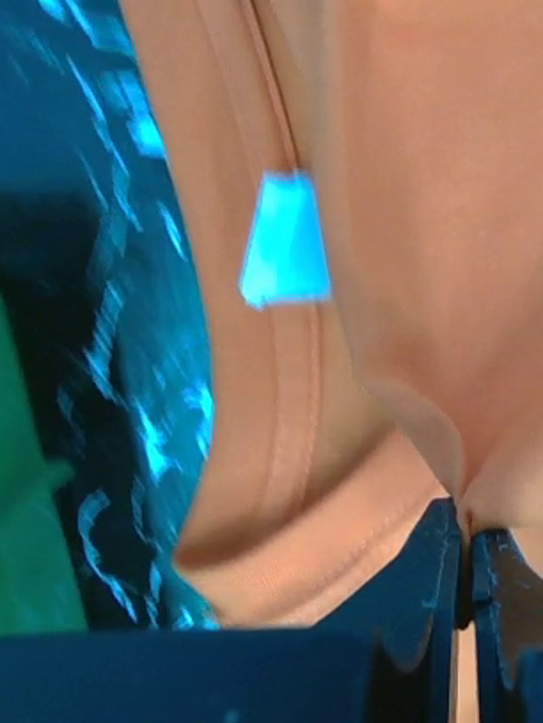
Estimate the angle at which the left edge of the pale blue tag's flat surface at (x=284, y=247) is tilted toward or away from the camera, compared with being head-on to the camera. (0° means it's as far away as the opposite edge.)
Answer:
Away by 7°.
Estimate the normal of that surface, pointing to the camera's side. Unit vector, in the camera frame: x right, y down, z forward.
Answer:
(-0.13, 0.25, -0.96)
